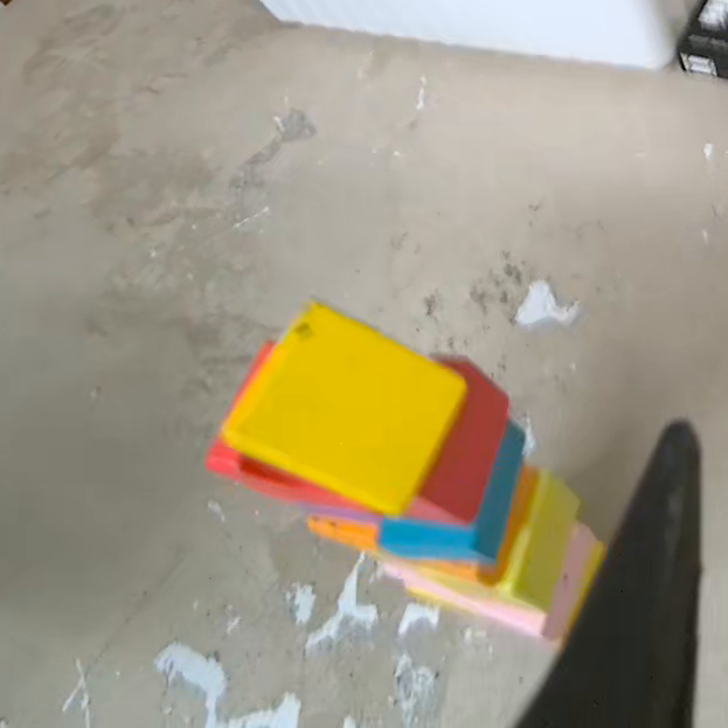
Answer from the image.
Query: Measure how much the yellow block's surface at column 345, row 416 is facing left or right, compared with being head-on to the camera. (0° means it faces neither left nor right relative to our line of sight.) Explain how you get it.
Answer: Normal (right, down, forward): x=0.20, y=-0.14, z=-0.97
Result: 11° right
